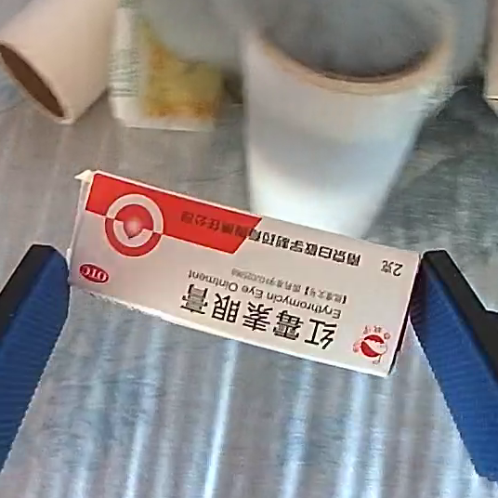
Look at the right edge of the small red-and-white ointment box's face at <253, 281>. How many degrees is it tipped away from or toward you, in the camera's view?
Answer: Toward by 6°
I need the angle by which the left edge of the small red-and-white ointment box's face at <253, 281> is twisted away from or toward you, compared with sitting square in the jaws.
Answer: Away by 9°
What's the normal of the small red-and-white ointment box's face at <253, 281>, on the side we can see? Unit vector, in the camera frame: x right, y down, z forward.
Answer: (-0.11, 0.01, -0.99)
